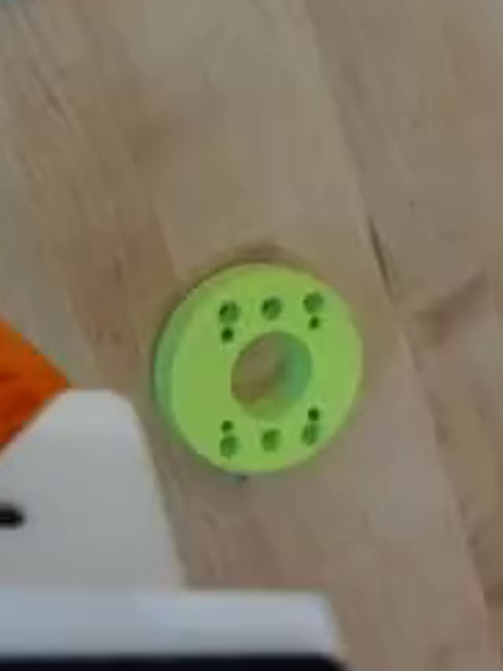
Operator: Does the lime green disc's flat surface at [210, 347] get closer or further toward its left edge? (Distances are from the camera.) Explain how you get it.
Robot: Normal (right, down, forward): [0.51, 0.25, -0.82]
Result: closer
